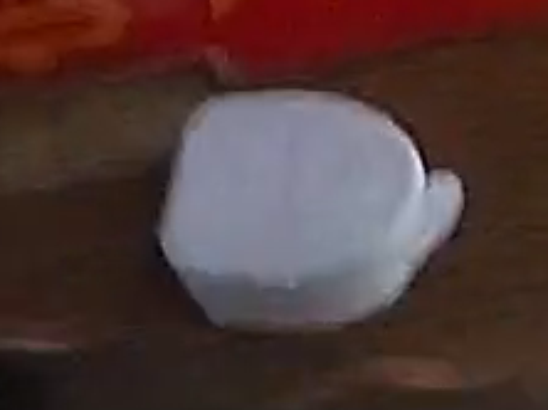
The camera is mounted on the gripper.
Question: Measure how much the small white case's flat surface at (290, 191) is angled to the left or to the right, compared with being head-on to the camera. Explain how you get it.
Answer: Normal (right, down, forward): [0.06, -0.66, -0.75]
Result: 5 deg right

